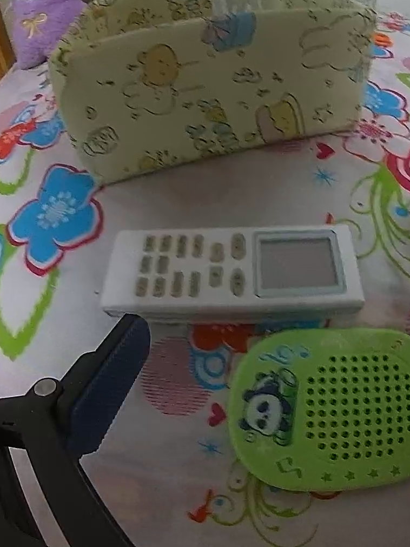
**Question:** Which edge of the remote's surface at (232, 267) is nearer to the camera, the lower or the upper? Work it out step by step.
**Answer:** Normal (right, down, forward): [-0.15, -0.49, -0.86]
Result: lower

